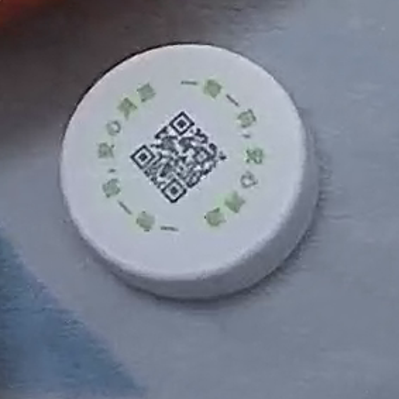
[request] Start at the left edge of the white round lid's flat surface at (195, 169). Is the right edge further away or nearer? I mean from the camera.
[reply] nearer
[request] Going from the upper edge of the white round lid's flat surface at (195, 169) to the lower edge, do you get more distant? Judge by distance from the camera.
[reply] no
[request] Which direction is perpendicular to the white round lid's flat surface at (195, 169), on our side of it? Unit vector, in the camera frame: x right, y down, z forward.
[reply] x=-0.20, y=-0.19, z=-0.96
